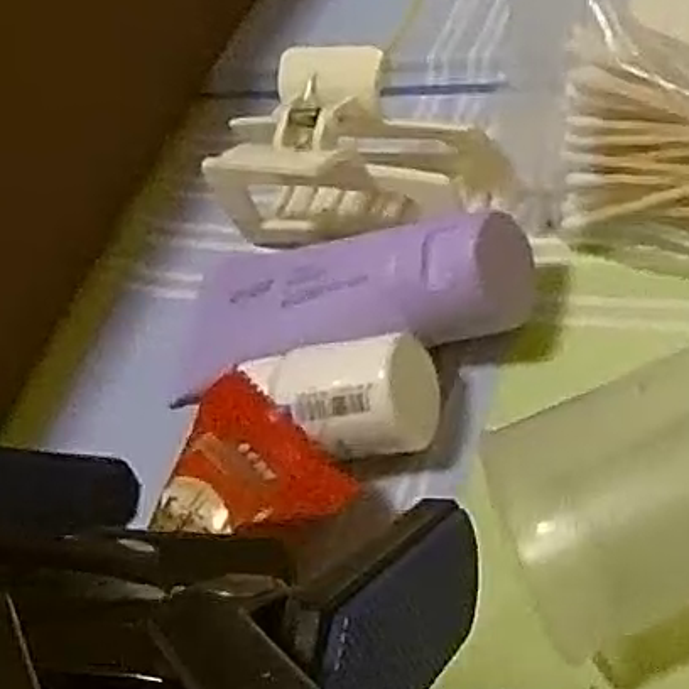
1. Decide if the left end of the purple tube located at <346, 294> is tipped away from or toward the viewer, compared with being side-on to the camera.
Away from the viewer.
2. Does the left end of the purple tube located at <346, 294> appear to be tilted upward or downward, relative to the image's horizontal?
Downward.
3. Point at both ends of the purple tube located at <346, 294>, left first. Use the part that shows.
<162, 327> and <532, 261>
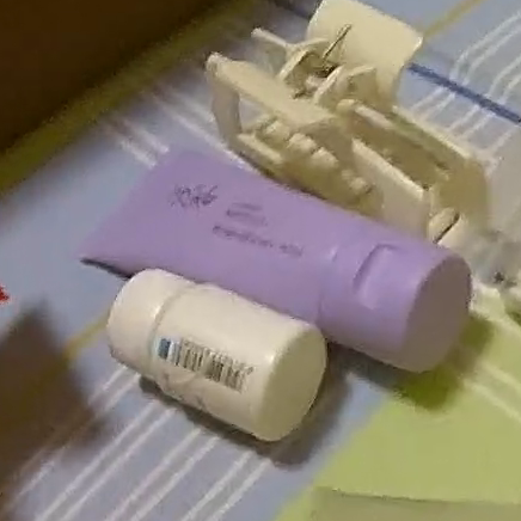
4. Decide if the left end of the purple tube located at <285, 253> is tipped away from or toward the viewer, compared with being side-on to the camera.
Away from the viewer.
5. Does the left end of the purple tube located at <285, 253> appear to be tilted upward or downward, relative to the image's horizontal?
Upward.
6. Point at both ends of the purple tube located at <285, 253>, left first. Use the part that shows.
<107, 180> and <463, 327>
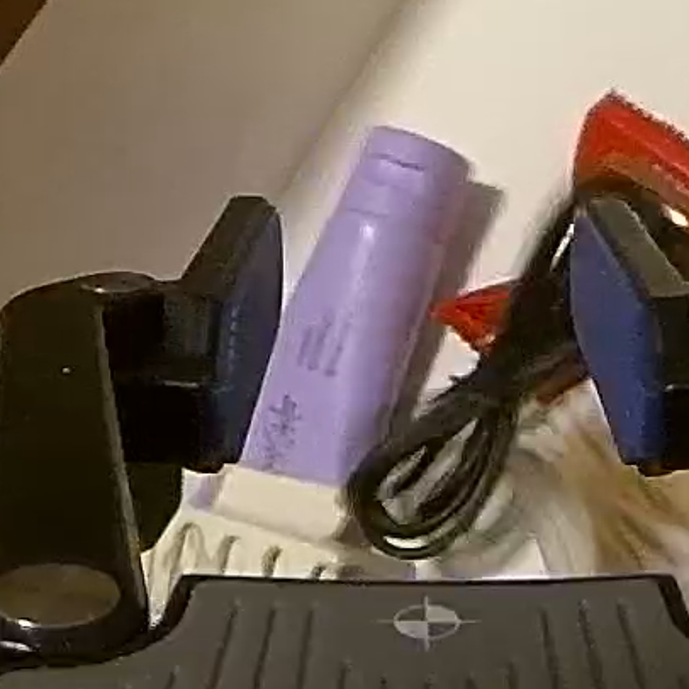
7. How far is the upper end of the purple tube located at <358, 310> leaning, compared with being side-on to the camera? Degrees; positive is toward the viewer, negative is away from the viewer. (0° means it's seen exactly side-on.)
-4
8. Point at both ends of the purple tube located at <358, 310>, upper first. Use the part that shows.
<421, 136> and <293, 482>
